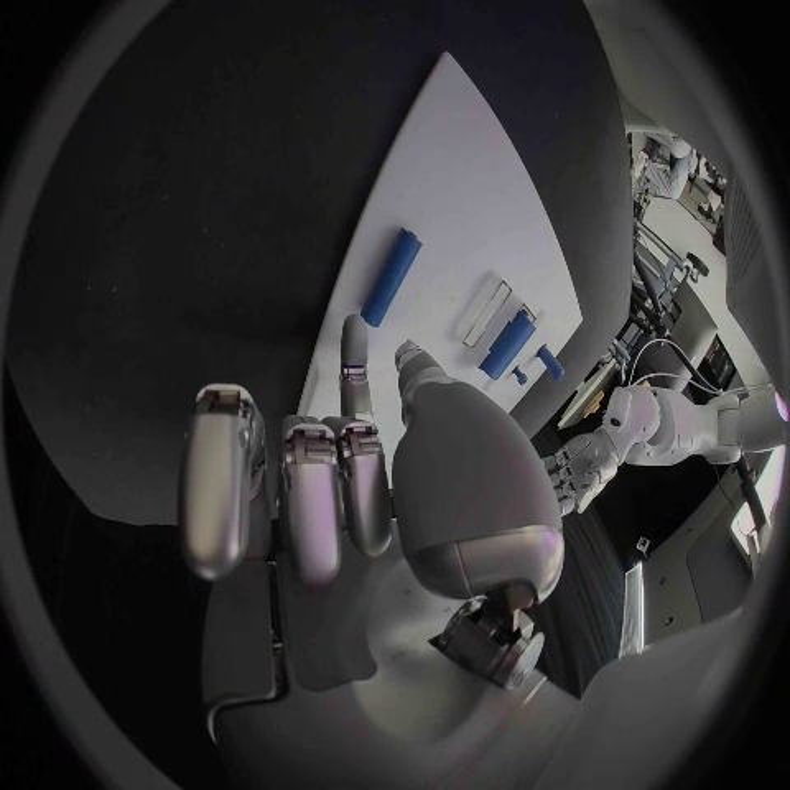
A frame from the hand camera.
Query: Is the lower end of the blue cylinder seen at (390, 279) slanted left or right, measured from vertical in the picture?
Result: left
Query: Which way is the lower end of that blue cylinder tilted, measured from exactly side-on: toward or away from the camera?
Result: away
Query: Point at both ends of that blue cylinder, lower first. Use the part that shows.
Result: (368, 323) and (413, 234)
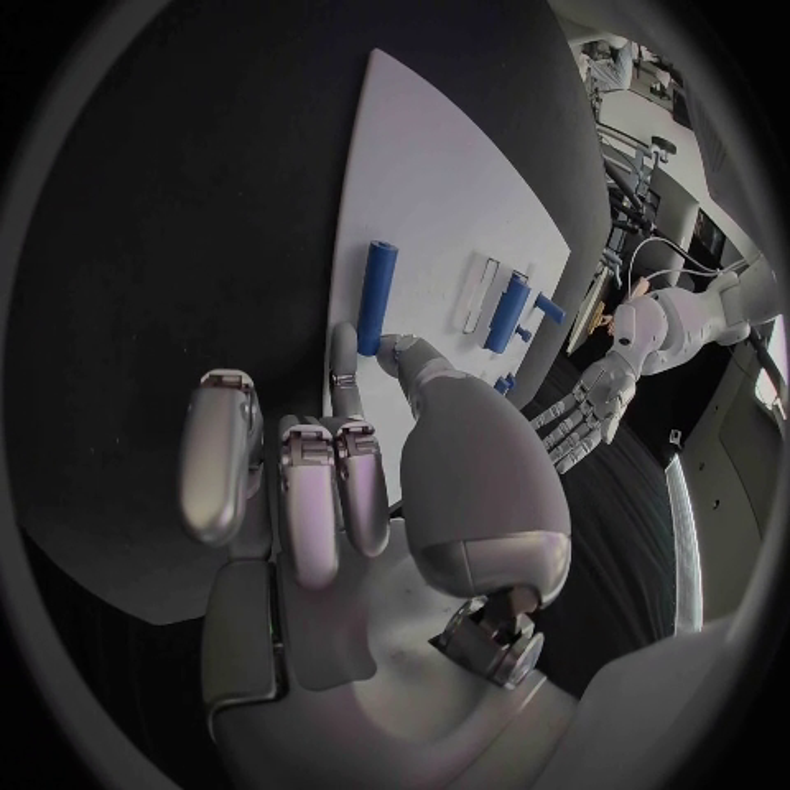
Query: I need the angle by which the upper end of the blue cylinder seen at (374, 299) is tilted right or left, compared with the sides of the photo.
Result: right by 10°
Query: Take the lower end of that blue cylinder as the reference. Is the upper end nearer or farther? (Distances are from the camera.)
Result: nearer
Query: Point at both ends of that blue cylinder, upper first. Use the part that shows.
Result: (385, 242) and (364, 355)
